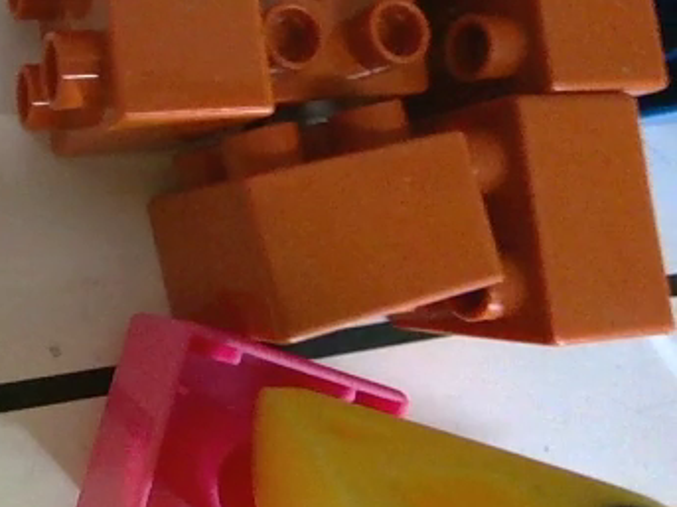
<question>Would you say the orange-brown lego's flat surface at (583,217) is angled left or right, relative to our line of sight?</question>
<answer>right</answer>
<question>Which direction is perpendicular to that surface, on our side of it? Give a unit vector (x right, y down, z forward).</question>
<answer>x=0.54, y=-0.02, z=-0.84</answer>
